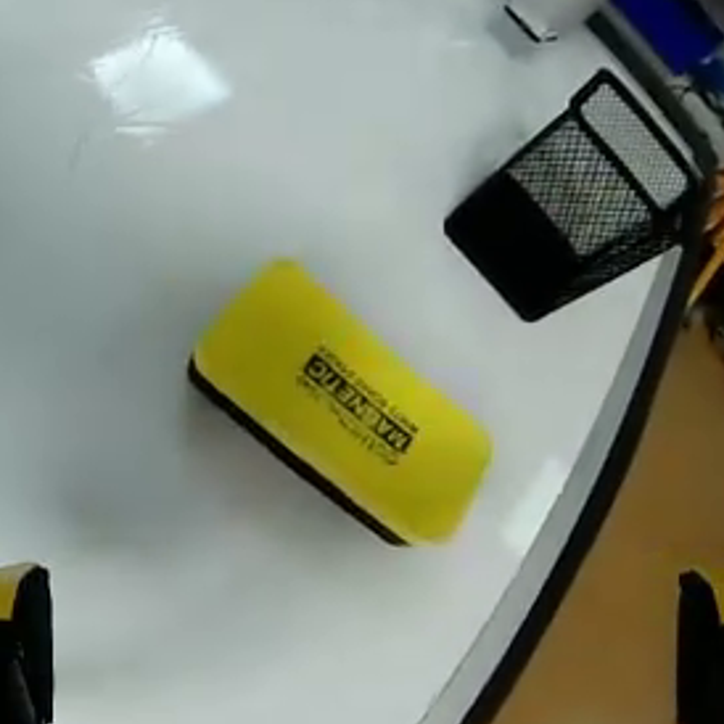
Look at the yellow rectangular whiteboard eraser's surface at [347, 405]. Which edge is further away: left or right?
The right edge.
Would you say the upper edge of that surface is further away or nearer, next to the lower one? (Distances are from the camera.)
Further away.
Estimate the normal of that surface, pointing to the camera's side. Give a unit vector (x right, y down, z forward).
[0.43, -0.30, -0.85]
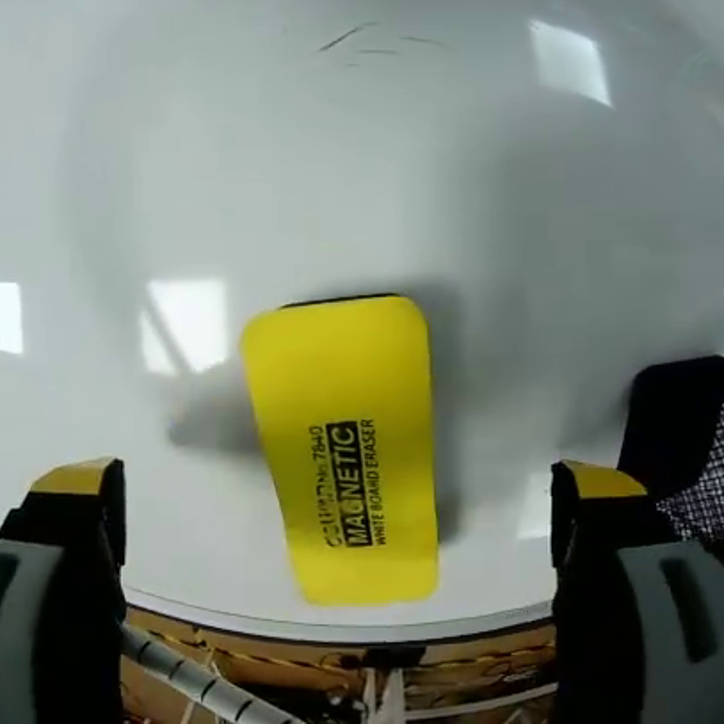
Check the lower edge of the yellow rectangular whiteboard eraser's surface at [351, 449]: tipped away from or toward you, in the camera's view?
Away from me.
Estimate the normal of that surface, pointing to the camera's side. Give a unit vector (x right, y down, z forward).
[-0.02, 0.22, -0.98]
